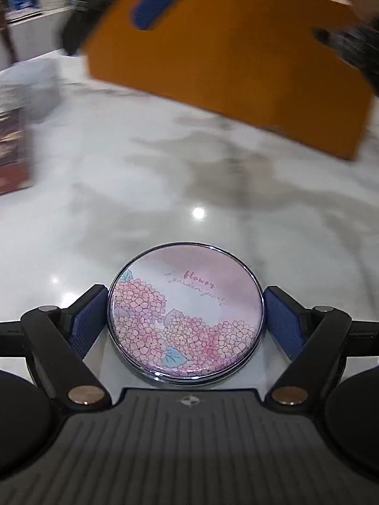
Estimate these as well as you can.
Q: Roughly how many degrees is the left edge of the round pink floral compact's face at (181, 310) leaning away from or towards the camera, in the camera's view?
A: Away by 1°
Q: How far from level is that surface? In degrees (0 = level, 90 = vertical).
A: 8°
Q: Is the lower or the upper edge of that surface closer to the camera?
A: Lower
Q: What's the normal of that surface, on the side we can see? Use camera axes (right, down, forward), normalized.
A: x=0.00, y=-0.51, z=-0.86
